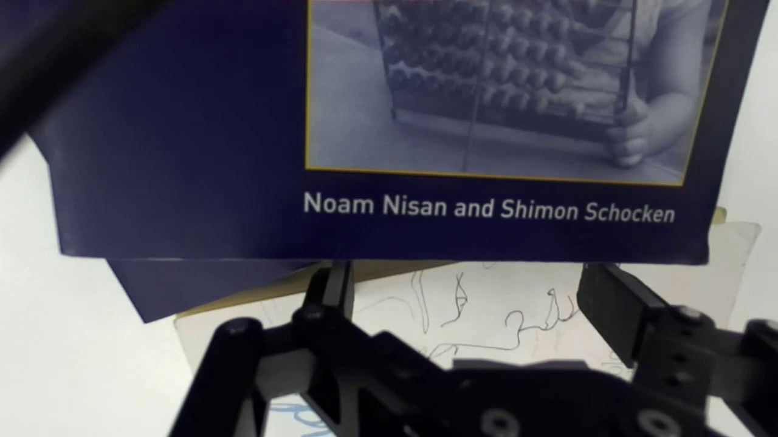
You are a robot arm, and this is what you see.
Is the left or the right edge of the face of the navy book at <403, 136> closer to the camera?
left
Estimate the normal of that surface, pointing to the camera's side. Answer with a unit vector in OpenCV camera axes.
x=0.12, y=0.24, z=-0.96
